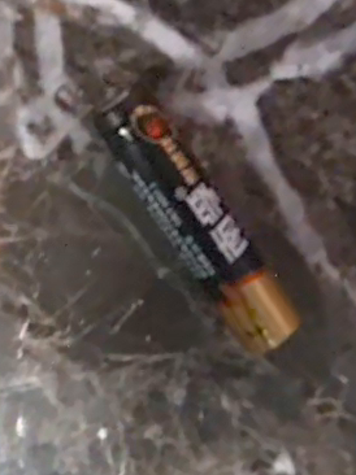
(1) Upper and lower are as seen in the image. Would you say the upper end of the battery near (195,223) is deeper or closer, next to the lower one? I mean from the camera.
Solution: Closer
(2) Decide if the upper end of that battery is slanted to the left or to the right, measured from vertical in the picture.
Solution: Left
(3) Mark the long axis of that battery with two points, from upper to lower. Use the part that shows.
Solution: (113,102) and (279,346)
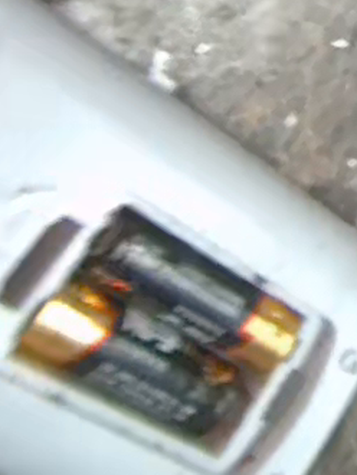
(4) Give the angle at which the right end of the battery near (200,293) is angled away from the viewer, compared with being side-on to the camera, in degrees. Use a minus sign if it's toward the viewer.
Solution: 34
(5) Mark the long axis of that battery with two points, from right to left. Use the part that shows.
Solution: (293,352) and (106,234)
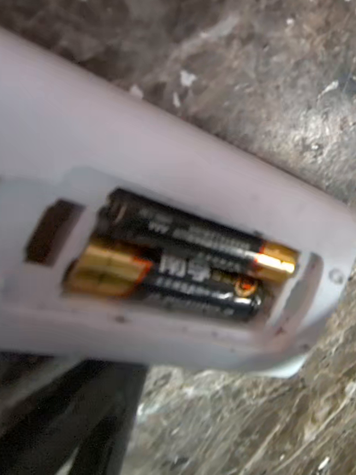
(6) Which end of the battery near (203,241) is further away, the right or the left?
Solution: Right
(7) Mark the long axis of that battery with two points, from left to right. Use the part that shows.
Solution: (101,208) and (295,270)
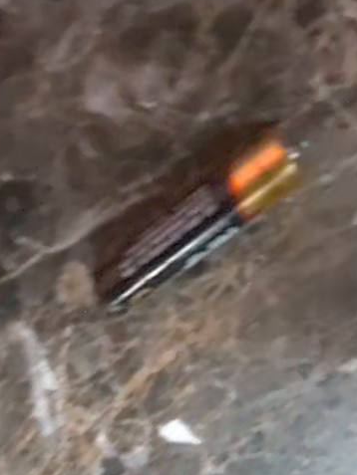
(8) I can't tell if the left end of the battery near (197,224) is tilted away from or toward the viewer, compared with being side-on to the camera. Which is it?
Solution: Away
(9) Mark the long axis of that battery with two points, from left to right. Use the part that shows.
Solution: (101,297) and (294,152)
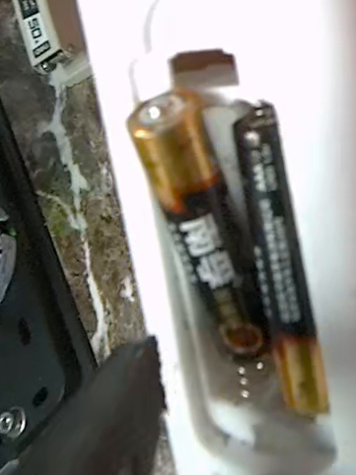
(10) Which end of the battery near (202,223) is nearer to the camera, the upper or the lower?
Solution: Upper
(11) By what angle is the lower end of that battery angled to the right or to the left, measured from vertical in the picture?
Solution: 21° right
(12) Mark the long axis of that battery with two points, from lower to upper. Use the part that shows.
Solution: (254,358) and (153,97)
